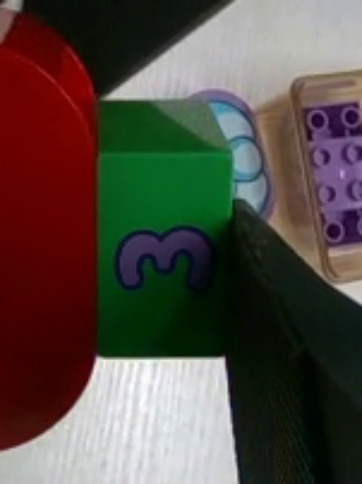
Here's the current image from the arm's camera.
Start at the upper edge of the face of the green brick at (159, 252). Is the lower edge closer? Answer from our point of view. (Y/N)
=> N
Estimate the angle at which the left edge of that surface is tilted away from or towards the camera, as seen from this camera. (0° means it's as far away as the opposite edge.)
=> 3° towards
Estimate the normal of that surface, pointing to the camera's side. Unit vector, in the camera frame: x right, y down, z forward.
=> x=0.07, y=0.37, z=-0.93
